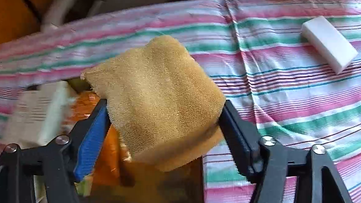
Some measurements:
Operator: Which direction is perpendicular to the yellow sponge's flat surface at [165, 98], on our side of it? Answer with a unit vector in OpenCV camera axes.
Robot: (0.00, -0.42, -0.91)
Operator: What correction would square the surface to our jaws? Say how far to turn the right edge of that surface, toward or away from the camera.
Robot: turn it away from the camera by 4°
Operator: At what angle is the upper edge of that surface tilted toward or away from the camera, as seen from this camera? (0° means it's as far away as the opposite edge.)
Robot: away from the camera by 26°
